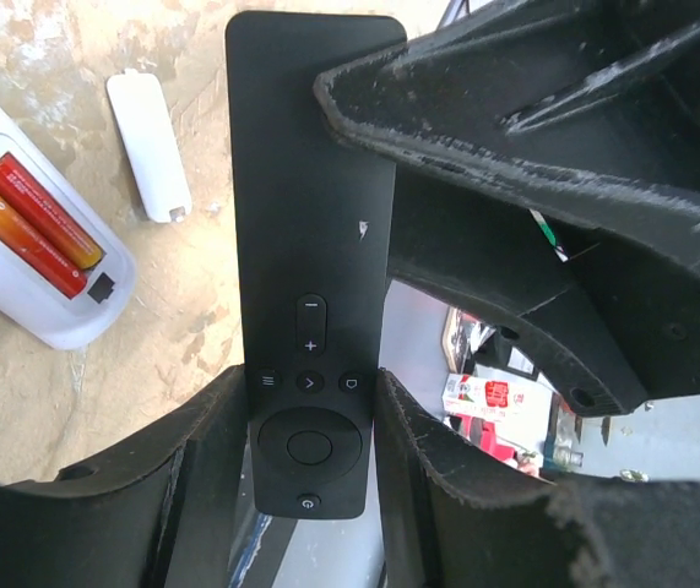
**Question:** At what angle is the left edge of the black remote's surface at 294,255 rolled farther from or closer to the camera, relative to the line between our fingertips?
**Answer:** Farther from the camera by 2°.

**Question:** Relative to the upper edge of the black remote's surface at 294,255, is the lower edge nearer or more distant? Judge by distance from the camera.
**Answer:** More distant.

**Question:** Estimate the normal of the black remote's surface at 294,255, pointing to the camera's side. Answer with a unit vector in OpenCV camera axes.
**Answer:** x=0.01, y=0.45, z=-0.89

